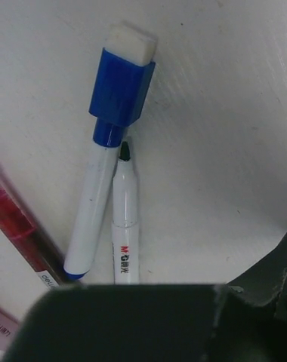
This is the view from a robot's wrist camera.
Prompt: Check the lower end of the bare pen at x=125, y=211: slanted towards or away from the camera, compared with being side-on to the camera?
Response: Away.

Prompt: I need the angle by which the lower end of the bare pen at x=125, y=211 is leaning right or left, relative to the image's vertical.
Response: 0 degrees.

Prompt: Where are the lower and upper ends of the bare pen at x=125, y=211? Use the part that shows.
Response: x=125, y=284 and x=124, y=140

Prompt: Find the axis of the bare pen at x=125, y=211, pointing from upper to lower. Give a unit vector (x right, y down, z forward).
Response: x=-0.02, y=0.88, z=0.47

